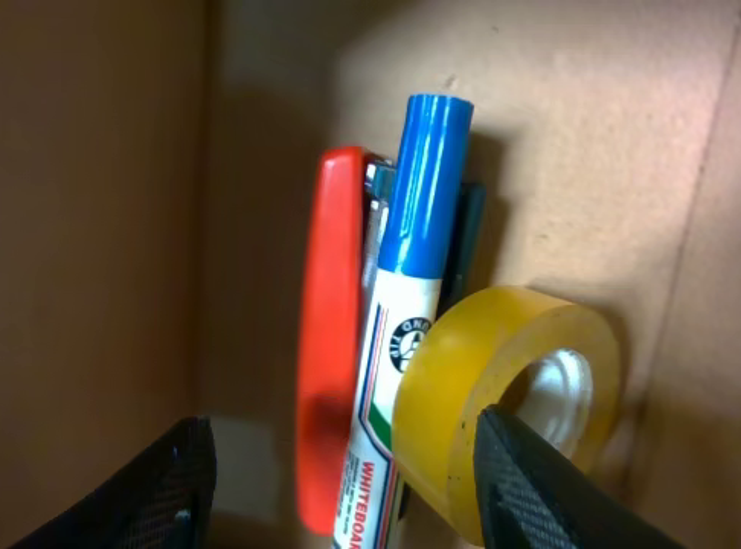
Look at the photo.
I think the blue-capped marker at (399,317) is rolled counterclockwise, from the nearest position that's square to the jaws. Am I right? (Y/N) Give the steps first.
Ends: upper (447,96); lower (347,548)
Axis, lower to upper (right, down, forward): x=0.20, y=-0.96, z=-0.18
Fingers: x=-0.06, y=-0.42, z=0.91
Result: N
